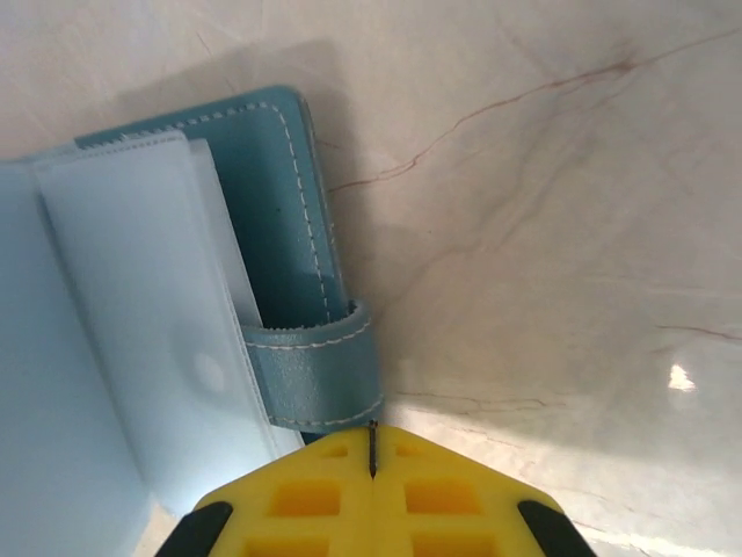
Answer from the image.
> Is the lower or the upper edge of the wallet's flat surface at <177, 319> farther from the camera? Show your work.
Normal (right, down, forward): x=-0.39, y=0.33, z=-0.86
Result: the lower edge
